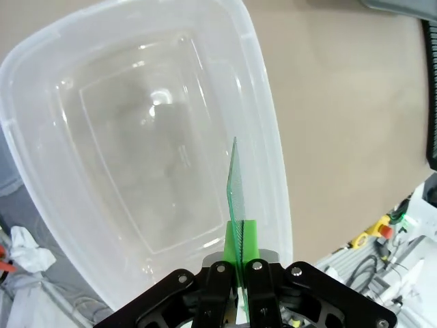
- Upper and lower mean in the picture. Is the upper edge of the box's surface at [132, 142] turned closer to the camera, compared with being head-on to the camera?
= yes
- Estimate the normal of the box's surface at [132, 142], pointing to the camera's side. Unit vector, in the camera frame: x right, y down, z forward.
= (0.32, 0.31, -0.90)
